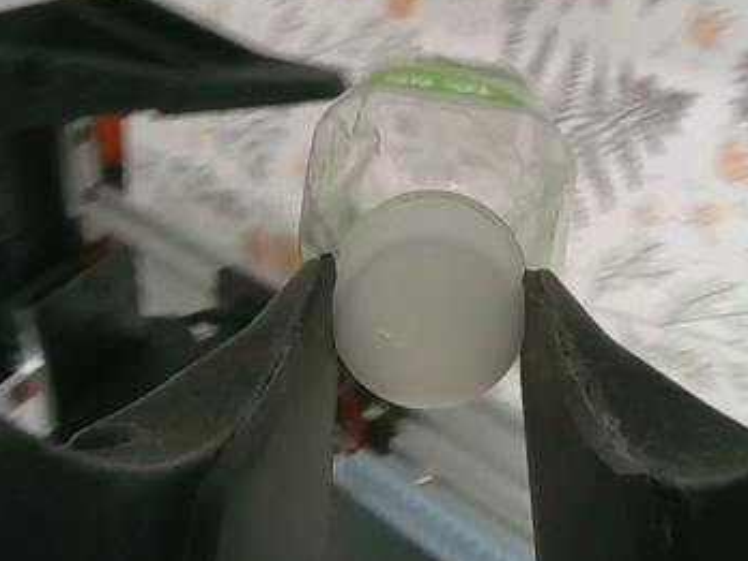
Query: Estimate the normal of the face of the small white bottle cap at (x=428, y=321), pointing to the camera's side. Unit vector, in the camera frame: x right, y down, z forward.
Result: x=-0.09, y=0.35, z=-0.93
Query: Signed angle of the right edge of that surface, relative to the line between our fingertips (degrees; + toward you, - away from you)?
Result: 0
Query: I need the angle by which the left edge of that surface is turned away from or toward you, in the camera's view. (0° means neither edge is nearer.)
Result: 2 degrees away
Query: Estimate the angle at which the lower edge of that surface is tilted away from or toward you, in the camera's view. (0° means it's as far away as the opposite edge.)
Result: 23 degrees away
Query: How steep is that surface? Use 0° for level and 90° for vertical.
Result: 43 degrees
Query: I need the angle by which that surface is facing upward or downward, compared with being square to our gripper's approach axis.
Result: 36 degrees up
